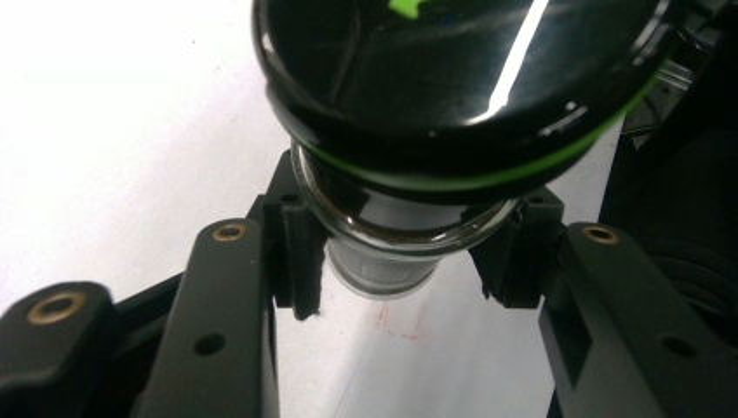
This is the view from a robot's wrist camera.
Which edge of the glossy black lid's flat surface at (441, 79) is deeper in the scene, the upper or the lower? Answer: upper
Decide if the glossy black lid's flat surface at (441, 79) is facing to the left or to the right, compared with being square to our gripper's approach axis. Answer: left
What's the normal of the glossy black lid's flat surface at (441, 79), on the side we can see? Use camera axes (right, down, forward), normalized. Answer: x=-0.14, y=-0.17, z=-0.97
